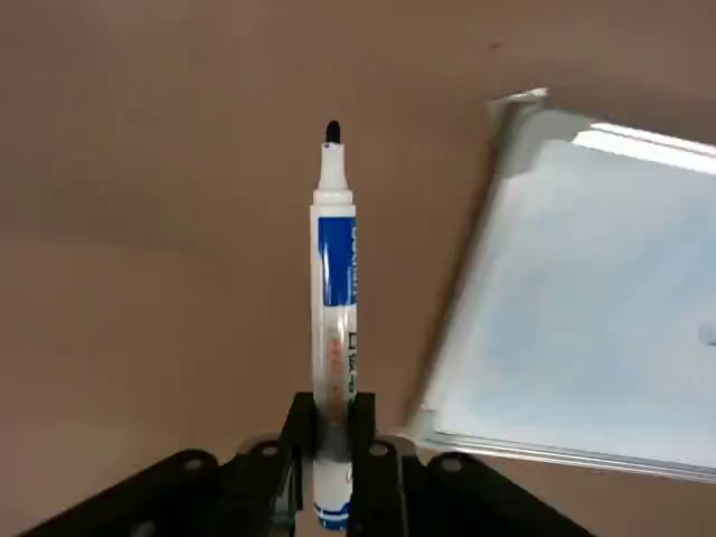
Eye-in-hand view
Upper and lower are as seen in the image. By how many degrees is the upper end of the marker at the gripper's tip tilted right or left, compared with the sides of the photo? 0°
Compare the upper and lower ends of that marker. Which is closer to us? upper
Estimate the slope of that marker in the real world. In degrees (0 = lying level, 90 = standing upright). 20°
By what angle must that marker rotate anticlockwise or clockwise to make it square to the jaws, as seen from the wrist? turn it 1° anticlockwise
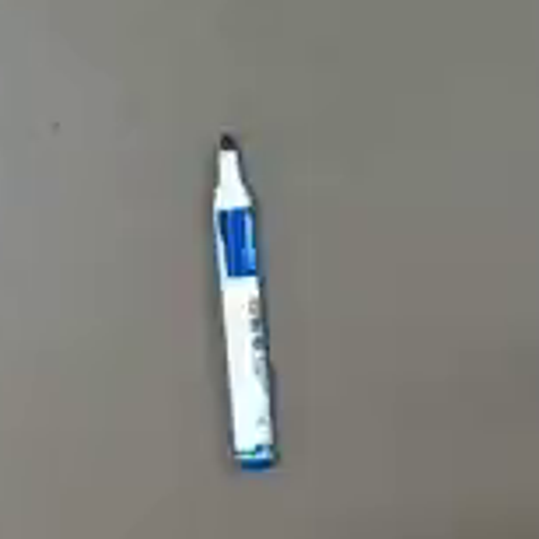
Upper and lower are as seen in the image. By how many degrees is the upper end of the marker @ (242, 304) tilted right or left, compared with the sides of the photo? 5° left
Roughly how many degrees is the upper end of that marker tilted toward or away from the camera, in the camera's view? 1° toward
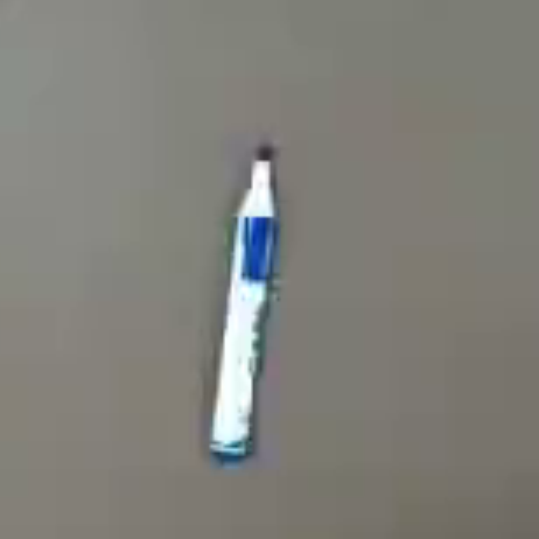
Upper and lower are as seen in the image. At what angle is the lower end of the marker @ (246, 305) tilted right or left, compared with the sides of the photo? 7° left
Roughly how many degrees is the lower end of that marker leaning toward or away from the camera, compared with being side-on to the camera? 4° away
